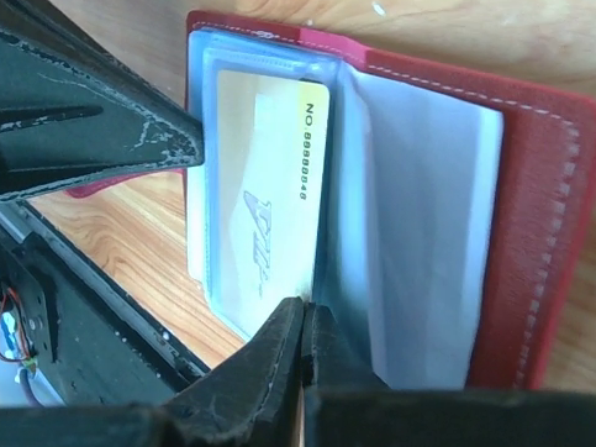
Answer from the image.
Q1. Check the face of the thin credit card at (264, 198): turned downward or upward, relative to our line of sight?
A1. downward

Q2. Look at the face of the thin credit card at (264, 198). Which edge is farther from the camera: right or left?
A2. the left edge

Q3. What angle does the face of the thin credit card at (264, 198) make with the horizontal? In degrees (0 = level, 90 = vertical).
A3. 6 degrees

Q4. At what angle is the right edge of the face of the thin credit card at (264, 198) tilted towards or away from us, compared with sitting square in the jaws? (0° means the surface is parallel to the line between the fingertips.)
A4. towards us by 48 degrees

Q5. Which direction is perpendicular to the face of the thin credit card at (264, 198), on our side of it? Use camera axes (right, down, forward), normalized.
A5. [-0.78, 0.16, -0.61]

